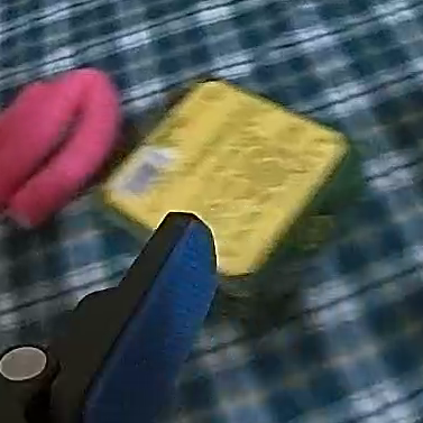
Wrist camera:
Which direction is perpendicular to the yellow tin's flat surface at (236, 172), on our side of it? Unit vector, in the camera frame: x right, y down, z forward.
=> (-0.22, -0.52, -0.82)
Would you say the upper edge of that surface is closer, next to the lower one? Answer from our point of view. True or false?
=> false
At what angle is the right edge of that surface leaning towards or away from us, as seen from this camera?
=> 13° towards us
